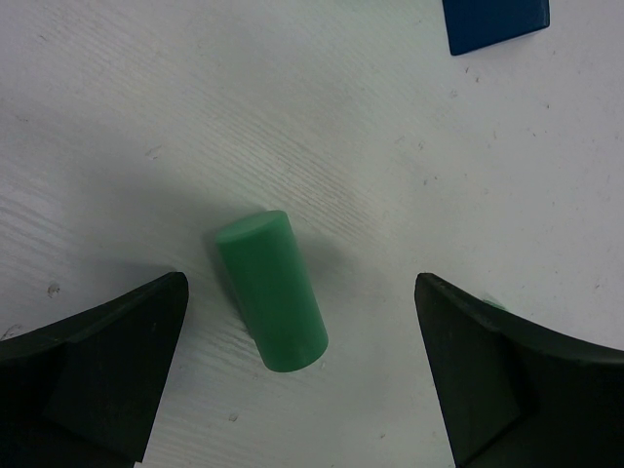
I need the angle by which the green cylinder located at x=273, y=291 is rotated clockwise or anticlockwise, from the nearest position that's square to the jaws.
17° anticlockwise
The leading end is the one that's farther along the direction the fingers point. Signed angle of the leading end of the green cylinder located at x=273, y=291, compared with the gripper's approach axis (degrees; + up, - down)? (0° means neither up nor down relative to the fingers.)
59
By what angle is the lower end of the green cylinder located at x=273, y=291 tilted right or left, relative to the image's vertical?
18° right
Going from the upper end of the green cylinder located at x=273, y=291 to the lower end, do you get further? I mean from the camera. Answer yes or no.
yes
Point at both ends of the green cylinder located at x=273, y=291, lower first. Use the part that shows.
x=298, y=369 and x=250, y=216
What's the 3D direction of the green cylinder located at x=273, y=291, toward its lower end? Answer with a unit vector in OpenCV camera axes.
x=0.25, y=0.93, z=0.27
